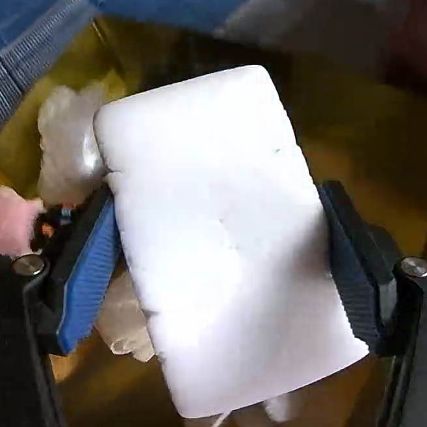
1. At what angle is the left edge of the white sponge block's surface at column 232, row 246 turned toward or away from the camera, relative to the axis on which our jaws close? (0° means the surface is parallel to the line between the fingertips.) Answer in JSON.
{"direction": "none", "degrees": 0}
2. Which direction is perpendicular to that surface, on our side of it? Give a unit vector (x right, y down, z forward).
[-0.01, -0.08, -1.00]
